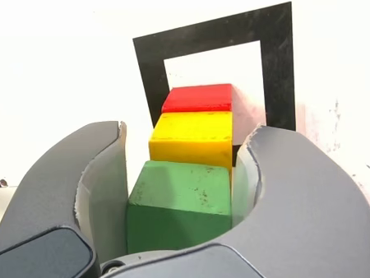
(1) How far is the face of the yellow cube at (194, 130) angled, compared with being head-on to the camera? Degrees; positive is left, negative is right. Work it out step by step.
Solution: Normal (right, down, forward): (-0.04, -0.92, -0.38)
Result: 5
